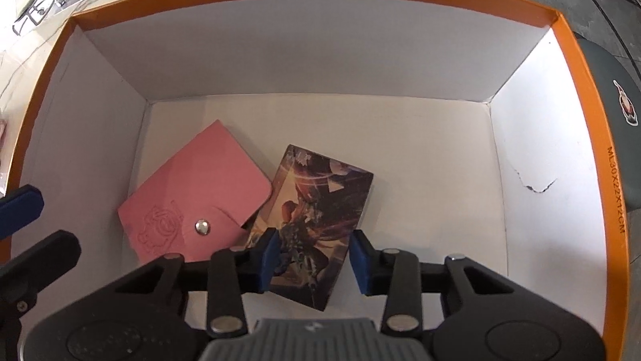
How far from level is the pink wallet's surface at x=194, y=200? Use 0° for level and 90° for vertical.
4 deg

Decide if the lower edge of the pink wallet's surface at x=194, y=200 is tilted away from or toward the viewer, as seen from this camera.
Toward

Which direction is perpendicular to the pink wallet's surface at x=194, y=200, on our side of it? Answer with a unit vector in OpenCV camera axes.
[-0.07, -0.30, -0.95]

